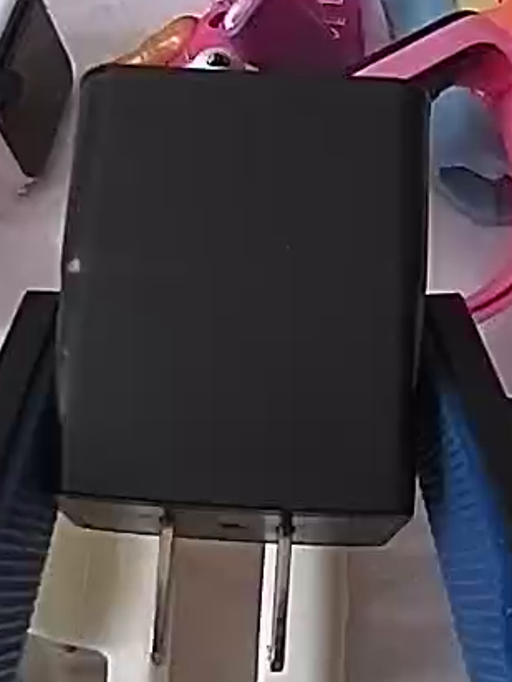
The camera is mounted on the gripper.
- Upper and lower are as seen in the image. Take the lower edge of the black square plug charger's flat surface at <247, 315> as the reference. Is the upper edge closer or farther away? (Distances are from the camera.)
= farther away
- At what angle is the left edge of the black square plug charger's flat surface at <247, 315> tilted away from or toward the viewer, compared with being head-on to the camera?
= away by 1°
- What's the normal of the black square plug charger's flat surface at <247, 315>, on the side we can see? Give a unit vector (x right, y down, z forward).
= x=-0.01, y=-0.22, z=-0.98
